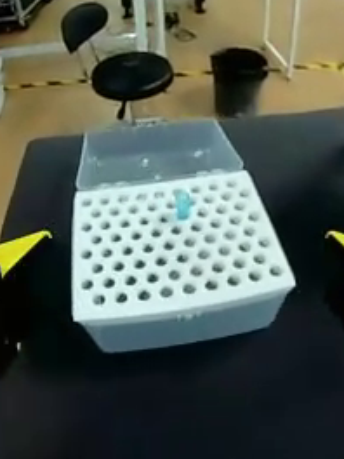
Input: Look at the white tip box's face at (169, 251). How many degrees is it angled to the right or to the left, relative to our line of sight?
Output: 1° left
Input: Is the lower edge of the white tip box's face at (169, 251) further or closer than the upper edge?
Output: closer
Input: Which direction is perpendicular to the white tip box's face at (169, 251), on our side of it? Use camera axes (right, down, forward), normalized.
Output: (-0.01, -0.61, -0.79)
